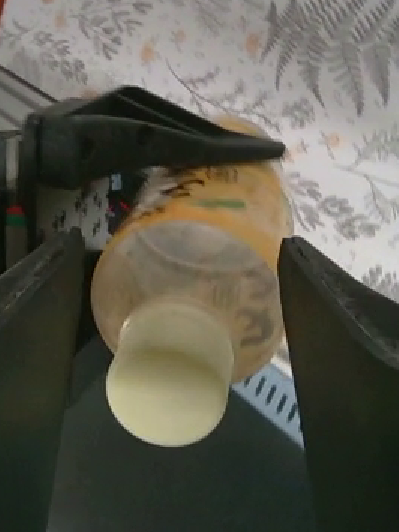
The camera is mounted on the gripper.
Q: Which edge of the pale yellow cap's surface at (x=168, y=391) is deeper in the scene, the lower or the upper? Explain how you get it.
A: Normal (right, down, forward): (-0.06, 0.31, -0.95)
Result: The lower edge.
